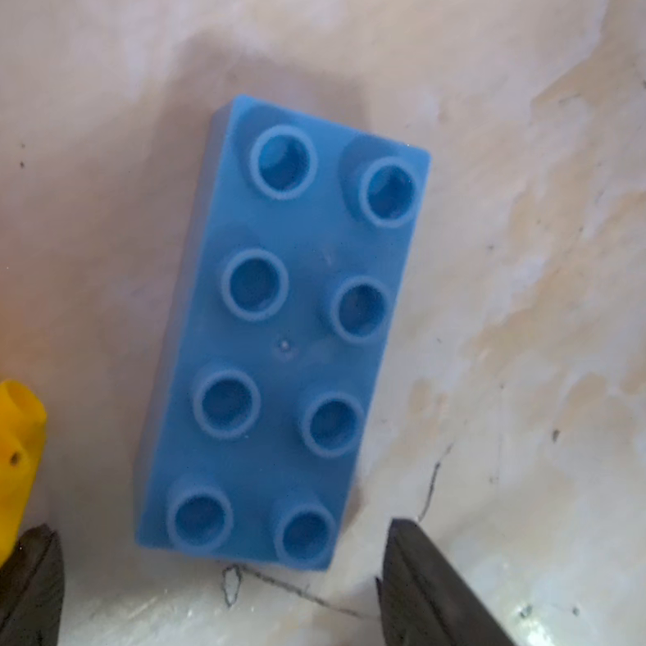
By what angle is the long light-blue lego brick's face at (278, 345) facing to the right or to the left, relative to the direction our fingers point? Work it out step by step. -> Normal (right, down, forward): x=0.32, y=0.19, z=-0.93
Fingers: x=-0.17, y=-0.56, z=0.81
Result: right by 8°
